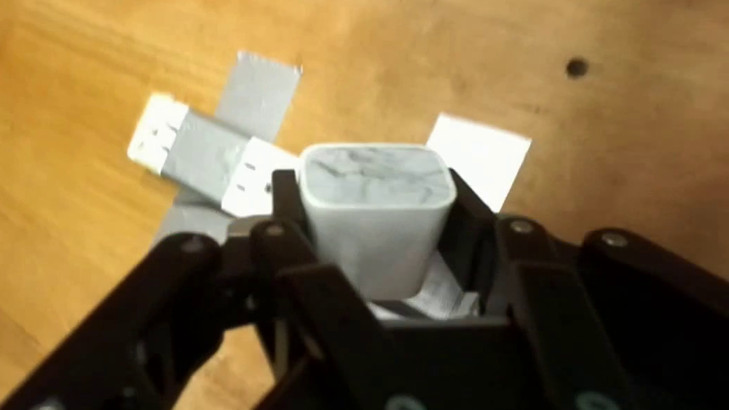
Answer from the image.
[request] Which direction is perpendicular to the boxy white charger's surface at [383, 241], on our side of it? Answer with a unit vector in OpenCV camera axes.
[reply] x=0.16, y=0.64, z=-0.75
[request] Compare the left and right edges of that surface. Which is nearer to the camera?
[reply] left
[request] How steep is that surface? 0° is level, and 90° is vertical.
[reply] 50°
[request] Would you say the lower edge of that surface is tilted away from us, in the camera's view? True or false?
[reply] true
